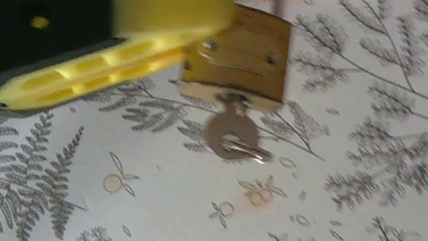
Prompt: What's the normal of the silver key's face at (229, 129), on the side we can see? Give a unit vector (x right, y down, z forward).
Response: (-0.08, -0.19, -0.98)

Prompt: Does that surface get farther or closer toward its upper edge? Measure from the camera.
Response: Farther

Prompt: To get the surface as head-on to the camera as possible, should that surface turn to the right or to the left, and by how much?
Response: Turn it 2 degrees right

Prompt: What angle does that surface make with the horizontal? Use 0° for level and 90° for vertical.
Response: 15 degrees

